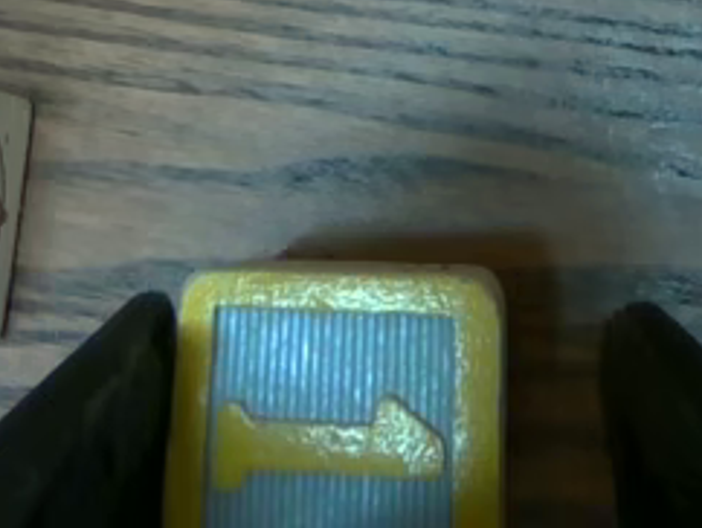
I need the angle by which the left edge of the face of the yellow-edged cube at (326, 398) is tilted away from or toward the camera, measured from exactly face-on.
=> away by 11°
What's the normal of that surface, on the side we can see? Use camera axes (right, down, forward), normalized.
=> [-0.18, -0.01, -0.98]
